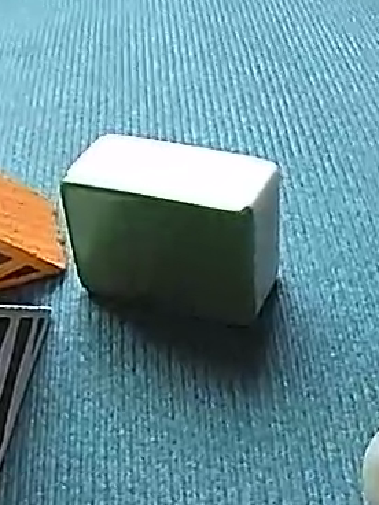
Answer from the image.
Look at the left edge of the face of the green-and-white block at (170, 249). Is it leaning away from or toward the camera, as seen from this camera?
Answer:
away
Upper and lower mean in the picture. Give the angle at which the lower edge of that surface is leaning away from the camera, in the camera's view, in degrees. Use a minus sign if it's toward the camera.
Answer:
39
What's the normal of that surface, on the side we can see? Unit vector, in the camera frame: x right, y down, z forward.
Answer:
[-0.36, 0.59, -0.73]
